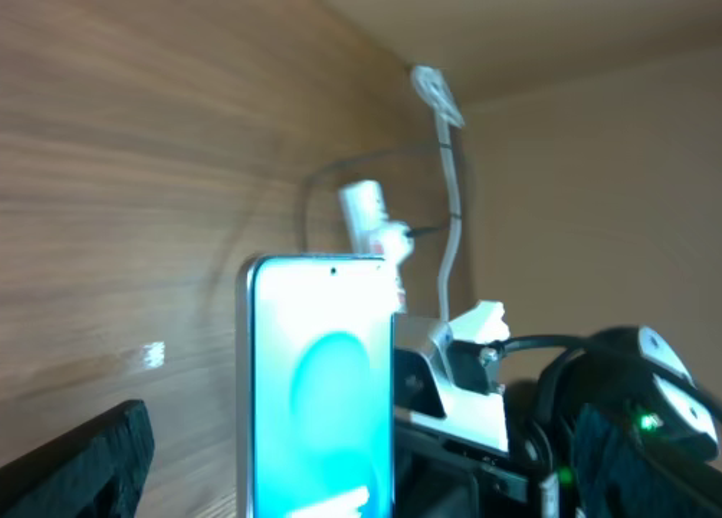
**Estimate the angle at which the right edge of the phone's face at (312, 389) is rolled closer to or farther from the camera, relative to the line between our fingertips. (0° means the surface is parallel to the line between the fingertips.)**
Farther from the camera by 47 deg.

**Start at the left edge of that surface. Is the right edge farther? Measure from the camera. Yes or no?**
Yes.

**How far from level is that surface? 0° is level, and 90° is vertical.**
13 deg.

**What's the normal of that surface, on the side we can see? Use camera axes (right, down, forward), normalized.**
(0.72, 0.00, -0.70)

